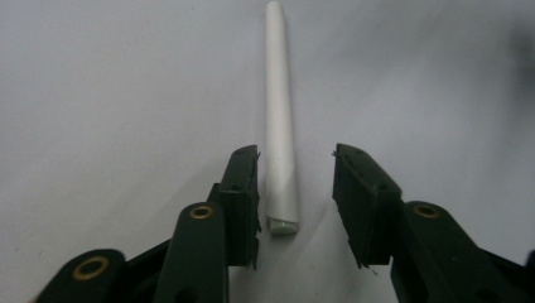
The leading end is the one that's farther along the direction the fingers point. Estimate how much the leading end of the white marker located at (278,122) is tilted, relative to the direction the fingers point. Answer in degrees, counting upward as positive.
41
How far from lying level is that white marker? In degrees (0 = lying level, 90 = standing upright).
0°
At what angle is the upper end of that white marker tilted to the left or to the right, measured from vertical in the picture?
2° to the left
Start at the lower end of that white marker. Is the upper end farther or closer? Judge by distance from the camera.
farther
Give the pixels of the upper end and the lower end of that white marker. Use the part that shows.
(273,1) and (283,233)
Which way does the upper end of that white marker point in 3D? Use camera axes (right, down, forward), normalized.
[-0.01, -0.86, 0.52]
